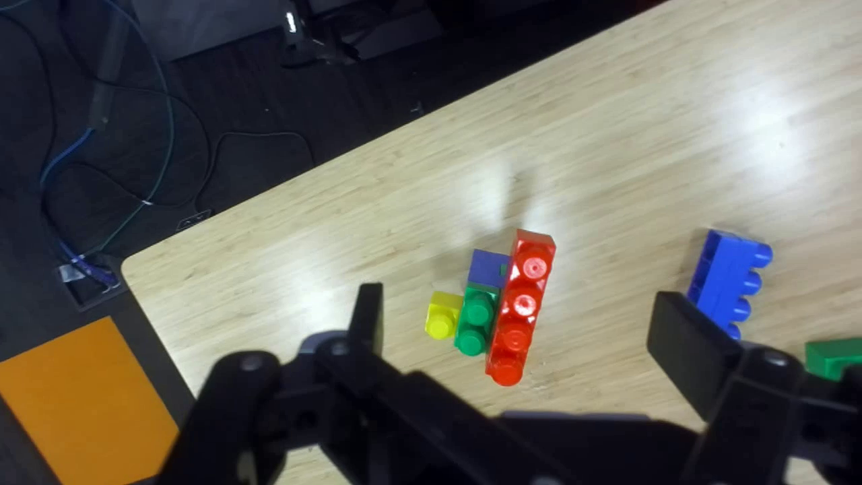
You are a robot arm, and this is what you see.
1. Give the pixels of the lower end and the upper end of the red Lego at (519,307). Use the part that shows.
(502,385) and (535,232)
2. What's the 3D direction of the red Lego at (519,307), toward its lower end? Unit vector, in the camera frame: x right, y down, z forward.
x=-0.13, y=0.93, z=0.34
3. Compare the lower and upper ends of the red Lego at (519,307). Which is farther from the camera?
The lower end.
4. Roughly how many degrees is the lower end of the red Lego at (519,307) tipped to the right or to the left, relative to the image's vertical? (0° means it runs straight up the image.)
12 deg to the left.
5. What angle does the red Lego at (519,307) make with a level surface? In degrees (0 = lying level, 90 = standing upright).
2 deg.
